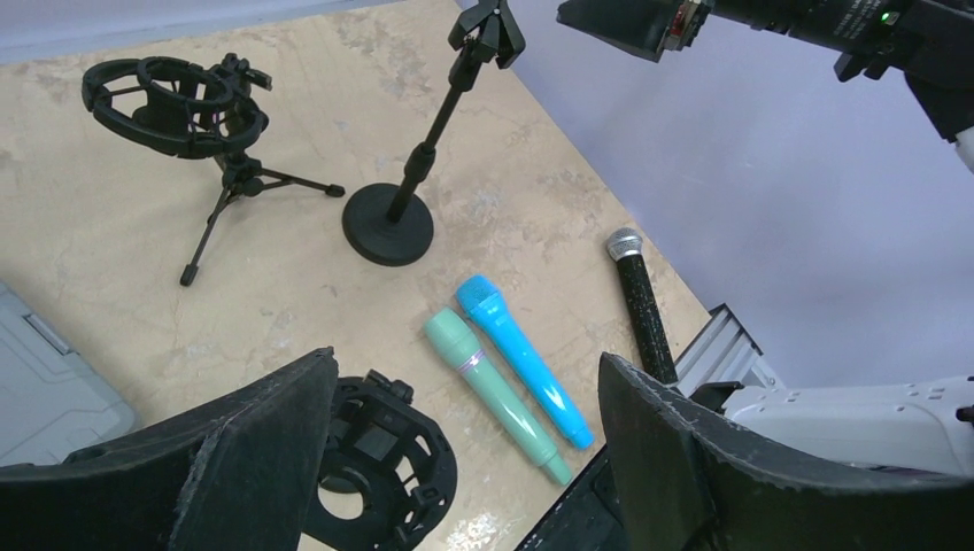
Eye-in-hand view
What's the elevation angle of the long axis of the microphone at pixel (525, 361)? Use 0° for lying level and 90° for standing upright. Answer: 5°
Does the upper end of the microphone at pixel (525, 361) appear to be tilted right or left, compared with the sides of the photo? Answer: Left
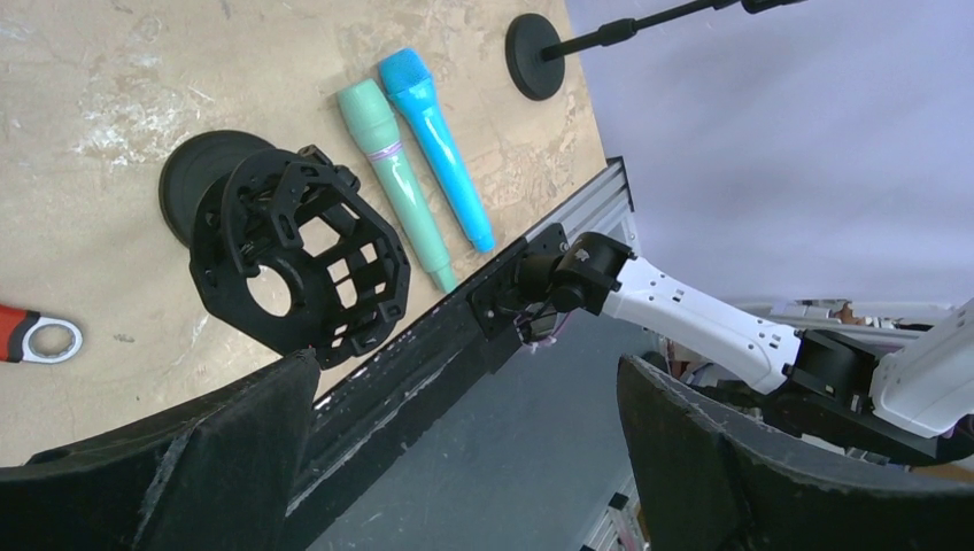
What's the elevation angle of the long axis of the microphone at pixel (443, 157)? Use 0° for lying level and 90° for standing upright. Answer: 5°
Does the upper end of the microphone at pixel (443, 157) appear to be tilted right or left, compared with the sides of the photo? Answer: Left
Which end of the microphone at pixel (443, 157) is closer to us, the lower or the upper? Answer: Upper
